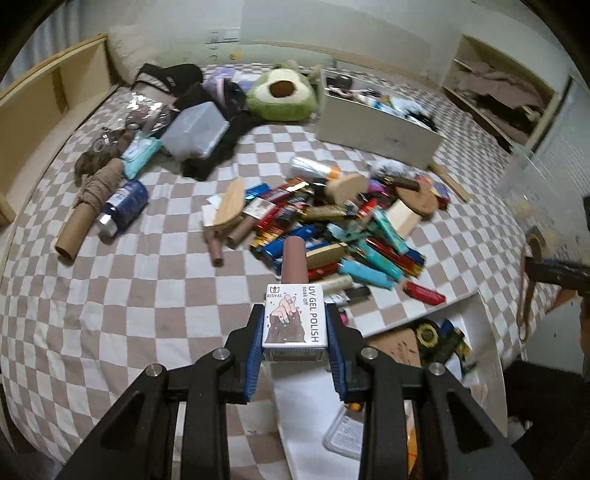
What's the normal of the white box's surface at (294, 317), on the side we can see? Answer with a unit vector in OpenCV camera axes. x=0.01, y=-0.73, z=-0.68
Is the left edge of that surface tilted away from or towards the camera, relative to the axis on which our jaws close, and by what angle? 1° away from the camera
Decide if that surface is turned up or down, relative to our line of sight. up
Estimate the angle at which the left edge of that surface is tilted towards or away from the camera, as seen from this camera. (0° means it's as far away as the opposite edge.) 0°
